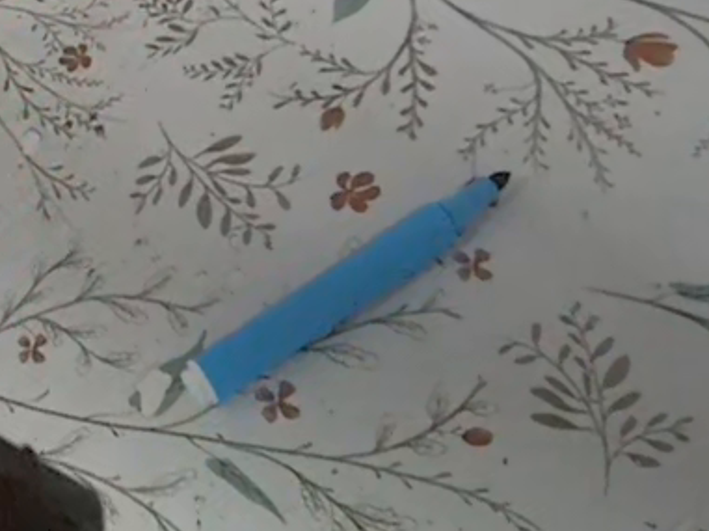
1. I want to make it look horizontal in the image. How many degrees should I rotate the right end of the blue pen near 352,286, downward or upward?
Turn it downward by 33 degrees
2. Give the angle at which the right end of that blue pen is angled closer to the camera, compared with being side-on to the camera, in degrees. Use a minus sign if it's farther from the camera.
-14
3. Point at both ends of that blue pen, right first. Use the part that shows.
510,182 and 204,384
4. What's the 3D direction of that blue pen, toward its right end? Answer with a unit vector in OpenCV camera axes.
x=0.80, y=-0.54, z=0.25
